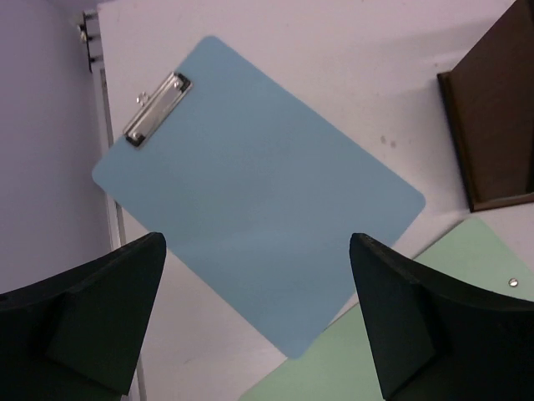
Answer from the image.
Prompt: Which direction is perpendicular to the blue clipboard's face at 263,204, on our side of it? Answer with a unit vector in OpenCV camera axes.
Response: [-0.11, -0.10, -0.99]

